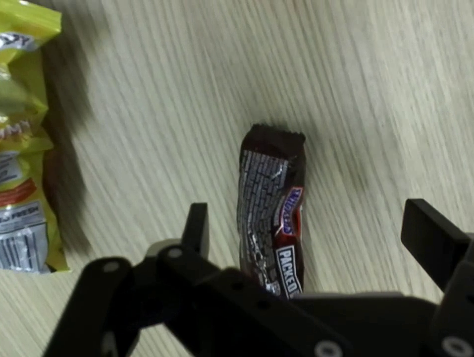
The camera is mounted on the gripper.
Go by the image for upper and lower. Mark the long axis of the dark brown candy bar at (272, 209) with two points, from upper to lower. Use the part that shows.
(274, 124) and (271, 297)

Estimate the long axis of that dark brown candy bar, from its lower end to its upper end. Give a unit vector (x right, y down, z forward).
(-0.02, -0.95, -0.33)

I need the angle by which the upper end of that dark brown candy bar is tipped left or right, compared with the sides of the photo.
1° right

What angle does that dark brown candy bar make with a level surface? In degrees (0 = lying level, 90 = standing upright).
1°

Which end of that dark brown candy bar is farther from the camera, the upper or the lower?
The lower end

